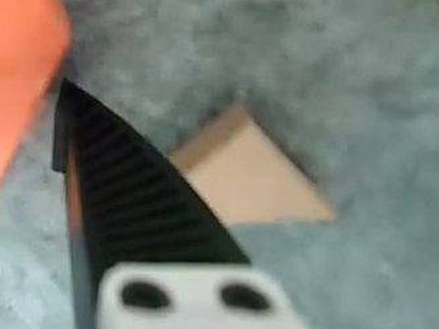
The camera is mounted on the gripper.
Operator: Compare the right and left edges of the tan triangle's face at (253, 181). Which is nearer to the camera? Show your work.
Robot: Normal (right, down, forward): x=0.32, y=0.68, z=-0.66
Result: left
